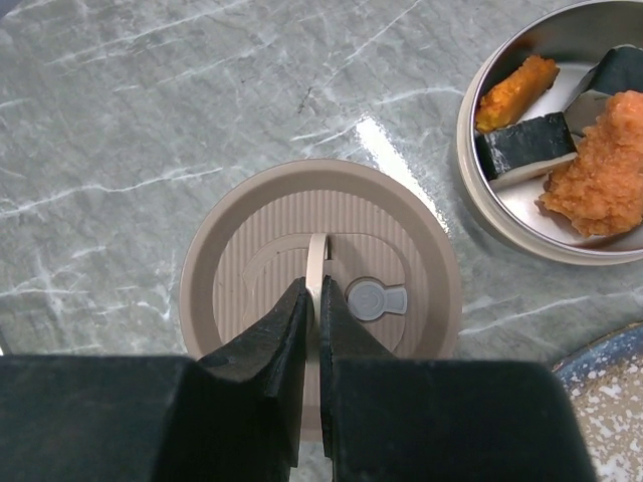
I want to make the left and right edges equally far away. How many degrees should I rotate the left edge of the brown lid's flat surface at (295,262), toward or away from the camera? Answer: Turn it toward the camera by 8°
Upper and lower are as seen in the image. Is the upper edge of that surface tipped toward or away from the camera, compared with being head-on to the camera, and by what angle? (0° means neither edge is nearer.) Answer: 0°
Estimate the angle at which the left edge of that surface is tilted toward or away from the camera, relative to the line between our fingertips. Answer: Away from the camera by 3°
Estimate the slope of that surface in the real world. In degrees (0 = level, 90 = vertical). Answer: 8°
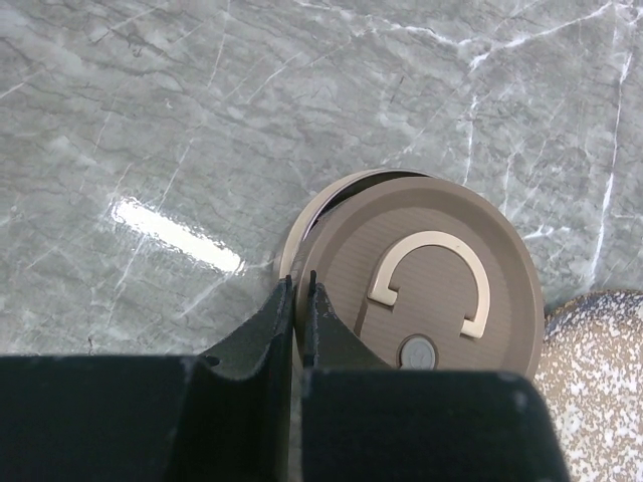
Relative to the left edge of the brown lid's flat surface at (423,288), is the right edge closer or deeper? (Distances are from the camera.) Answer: Deeper
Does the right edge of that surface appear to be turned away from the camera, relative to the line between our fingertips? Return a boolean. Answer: True
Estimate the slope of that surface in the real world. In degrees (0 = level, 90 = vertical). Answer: 2°
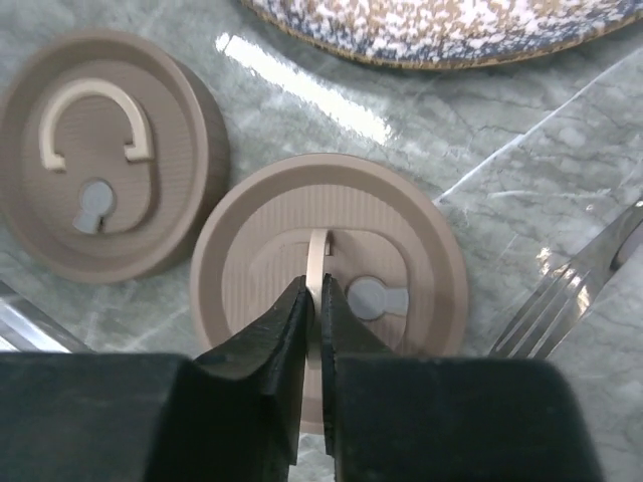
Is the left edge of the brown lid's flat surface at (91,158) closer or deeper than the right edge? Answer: Deeper
